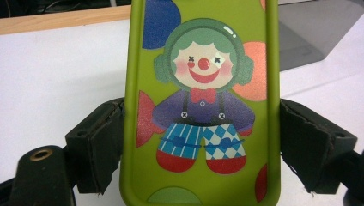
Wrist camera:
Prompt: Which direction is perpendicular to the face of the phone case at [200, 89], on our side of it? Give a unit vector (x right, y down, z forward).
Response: x=-0.02, y=-0.07, z=-1.00

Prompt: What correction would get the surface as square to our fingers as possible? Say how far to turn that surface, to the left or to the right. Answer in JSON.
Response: {"turn": "right", "degrees": 1}

